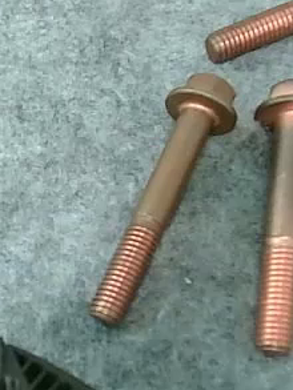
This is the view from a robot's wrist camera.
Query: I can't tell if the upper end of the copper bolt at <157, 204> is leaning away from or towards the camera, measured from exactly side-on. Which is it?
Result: away
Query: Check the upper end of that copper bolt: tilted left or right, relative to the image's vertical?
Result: right
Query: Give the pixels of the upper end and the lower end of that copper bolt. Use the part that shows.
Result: <217, 77> and <102, 321>
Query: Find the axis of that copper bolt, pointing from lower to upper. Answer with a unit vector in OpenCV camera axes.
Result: [0.39, -0.83, 0.39]
